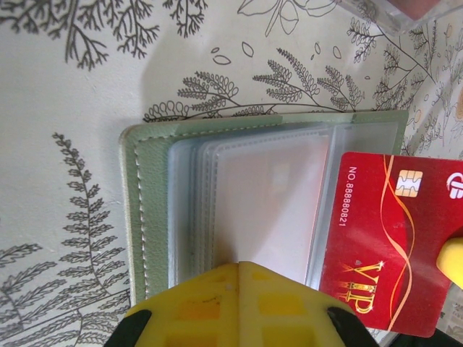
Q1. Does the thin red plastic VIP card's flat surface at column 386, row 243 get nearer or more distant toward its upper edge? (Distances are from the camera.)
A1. Nearer

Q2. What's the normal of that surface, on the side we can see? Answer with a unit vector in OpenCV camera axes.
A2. x=-0.19, y=0.26, z=-0.95

